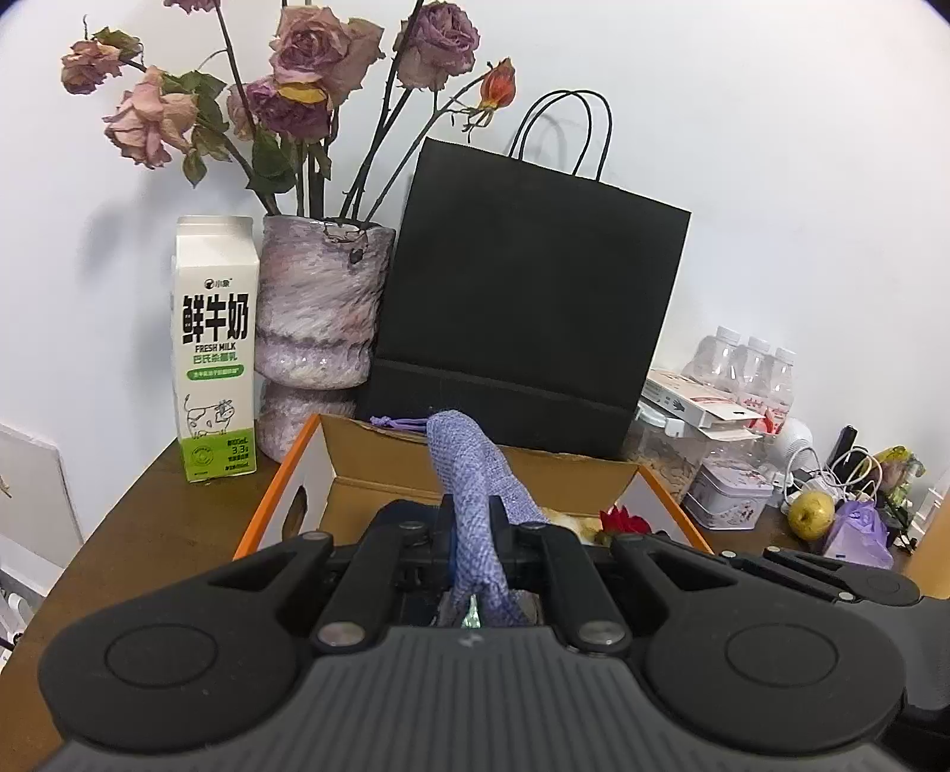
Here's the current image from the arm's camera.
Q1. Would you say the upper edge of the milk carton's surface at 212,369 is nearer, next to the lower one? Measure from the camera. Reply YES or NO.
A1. YES

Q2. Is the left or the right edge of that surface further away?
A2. right

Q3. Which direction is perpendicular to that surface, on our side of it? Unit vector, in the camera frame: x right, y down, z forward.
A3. [0.64, 0.37, -0.67]

